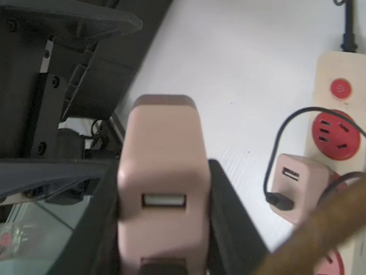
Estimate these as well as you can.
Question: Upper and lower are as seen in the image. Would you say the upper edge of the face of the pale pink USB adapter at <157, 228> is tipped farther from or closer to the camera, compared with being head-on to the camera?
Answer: closer

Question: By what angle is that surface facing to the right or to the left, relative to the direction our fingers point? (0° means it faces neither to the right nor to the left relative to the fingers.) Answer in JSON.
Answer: {"direction": "right", "degrees": 1}

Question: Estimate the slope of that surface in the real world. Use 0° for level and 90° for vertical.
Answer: 56°

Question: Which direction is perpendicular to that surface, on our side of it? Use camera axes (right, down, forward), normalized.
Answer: [0.09, 0.38, -0.92]

